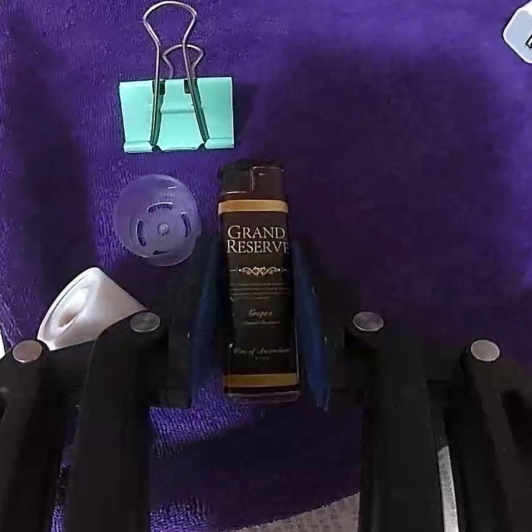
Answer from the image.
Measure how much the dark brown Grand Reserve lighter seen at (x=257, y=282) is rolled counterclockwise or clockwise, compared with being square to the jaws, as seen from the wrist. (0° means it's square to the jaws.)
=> 6 degrees CCW
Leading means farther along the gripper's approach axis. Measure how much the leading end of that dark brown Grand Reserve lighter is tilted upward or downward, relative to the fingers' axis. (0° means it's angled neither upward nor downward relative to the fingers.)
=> 46 degrees up
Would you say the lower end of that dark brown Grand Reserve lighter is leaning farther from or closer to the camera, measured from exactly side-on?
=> Closer
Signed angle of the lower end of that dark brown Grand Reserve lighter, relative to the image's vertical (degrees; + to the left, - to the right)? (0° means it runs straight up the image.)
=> -4
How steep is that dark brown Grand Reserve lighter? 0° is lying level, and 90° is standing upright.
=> 2 degrees
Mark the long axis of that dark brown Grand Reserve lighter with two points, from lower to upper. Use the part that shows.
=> (x=267, y=402) and (x=248, y=161)
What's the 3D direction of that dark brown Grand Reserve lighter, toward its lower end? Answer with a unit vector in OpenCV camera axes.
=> (0.08, 0.98, -0.20)
